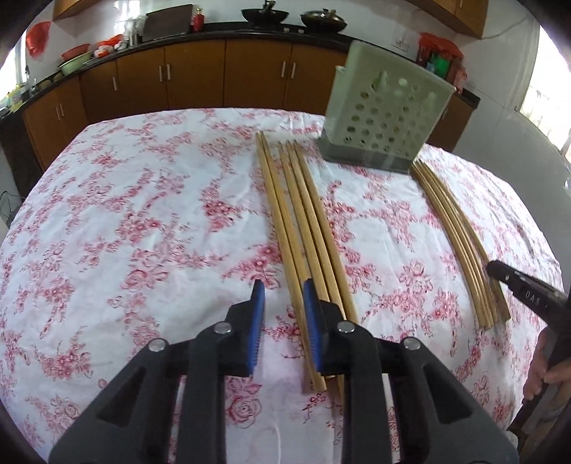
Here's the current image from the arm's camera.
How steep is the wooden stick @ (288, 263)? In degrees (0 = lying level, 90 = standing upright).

0°.

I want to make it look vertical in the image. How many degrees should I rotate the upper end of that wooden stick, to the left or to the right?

Turn it 13° right.

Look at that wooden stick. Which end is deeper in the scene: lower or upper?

Upper.

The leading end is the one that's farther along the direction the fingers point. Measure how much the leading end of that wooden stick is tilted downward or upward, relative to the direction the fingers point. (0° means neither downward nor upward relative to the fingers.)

39° up.

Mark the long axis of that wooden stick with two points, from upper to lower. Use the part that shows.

(258, 133) and (318, 392)

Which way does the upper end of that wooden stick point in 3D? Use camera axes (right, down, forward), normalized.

x=-0.19, y=-0.79, z=0.58

